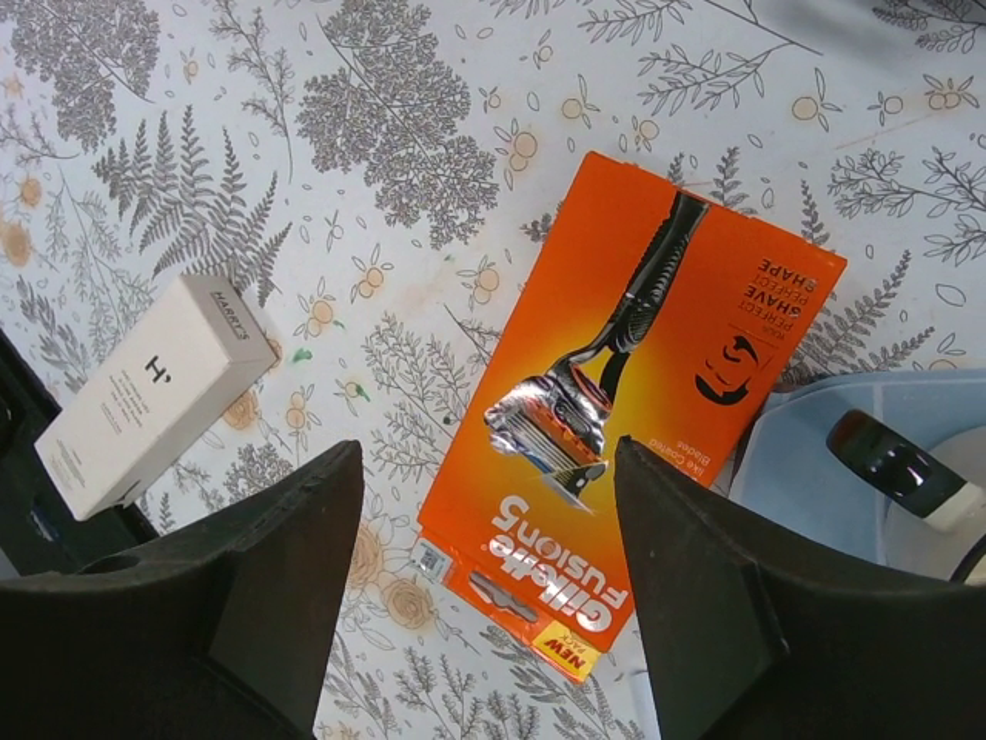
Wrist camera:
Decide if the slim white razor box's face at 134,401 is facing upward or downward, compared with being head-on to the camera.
down
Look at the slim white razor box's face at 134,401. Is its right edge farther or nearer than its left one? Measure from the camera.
nearer
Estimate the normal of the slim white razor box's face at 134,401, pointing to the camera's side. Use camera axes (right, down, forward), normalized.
(-0.37, 0.11, -0.92)
